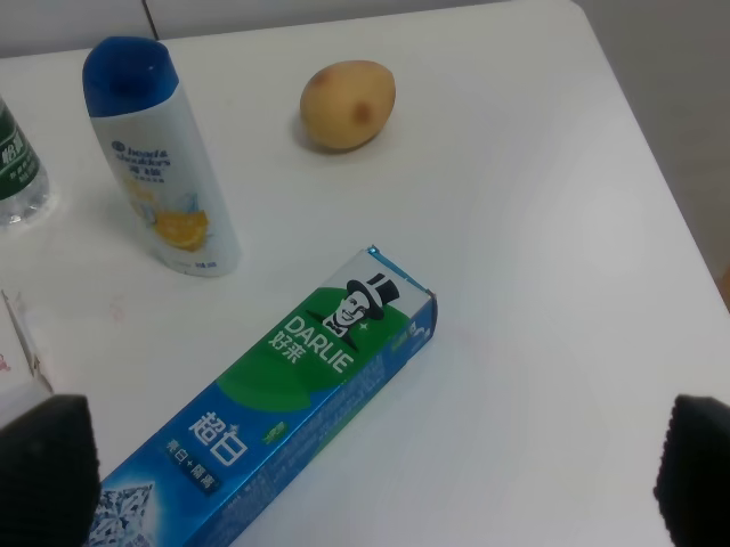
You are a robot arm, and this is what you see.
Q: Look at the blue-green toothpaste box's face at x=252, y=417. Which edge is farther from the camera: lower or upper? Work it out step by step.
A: Normal (right, down, forward): (-0.06, -0.59, -0.80)
Result: Upper.
